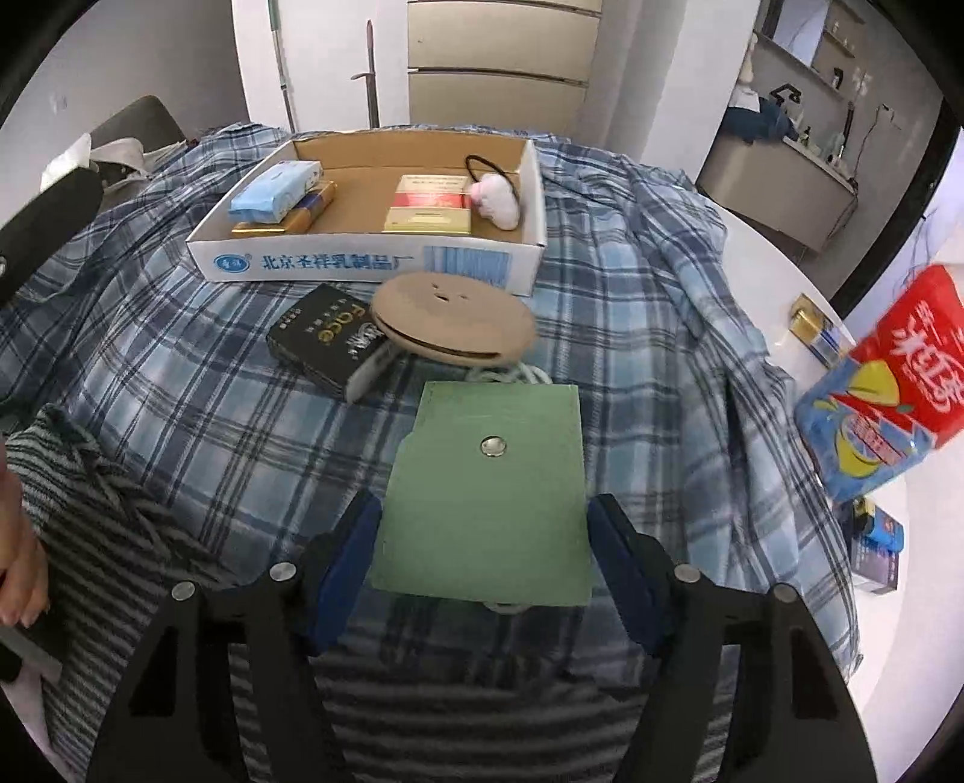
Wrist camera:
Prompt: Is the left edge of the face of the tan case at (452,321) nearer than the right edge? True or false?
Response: true

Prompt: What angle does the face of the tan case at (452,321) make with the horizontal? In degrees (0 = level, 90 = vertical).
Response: 17°

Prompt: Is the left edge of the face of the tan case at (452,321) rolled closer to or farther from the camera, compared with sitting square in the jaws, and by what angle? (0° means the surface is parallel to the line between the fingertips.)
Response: closer to the camera by 10°

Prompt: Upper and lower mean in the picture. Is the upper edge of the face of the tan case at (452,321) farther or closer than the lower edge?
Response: farther

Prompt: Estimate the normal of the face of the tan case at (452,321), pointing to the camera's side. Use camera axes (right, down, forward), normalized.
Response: [0.18, -0.73, -0.66]

